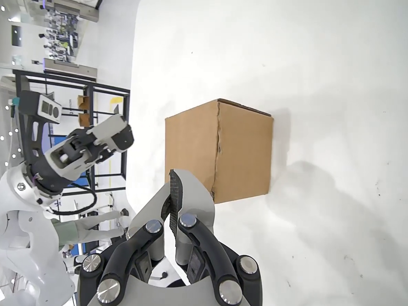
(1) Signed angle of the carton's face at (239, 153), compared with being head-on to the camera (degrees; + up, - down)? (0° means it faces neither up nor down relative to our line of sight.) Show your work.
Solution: Normal (right, down, forward): x=0.64, y=0.03, z=-0.77
Result: -4
